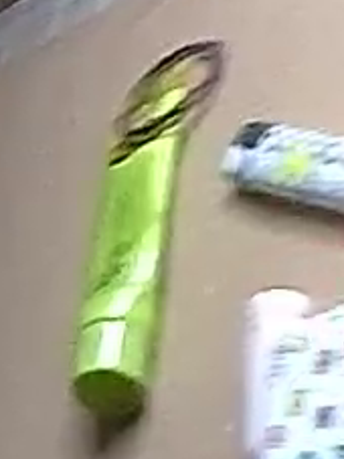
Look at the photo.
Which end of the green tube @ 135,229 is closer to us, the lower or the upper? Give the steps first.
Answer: Ends: upper 180,36; lower 102,425
Axis, lower to upper (right, down, forward): (0.13, -0.73, 0.67)
Result: Lower.
